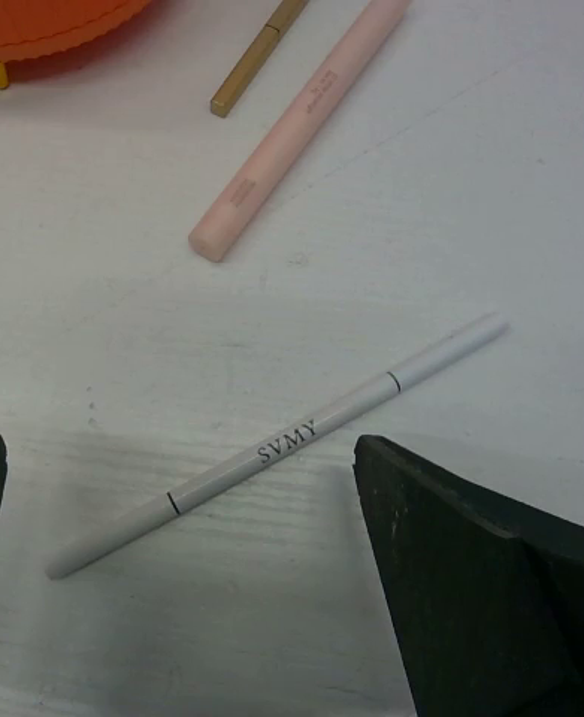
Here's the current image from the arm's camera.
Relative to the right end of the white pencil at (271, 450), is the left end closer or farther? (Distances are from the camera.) Closer.
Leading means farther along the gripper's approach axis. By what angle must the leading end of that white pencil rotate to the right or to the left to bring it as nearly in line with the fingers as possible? Turn it to the left by 66°.
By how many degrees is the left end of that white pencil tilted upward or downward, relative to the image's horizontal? Downward by 29°.
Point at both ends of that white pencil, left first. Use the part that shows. (46, 572) and (505, 321)
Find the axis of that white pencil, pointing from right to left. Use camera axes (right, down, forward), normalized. x=-0.85, y=0.46, z=-0.25
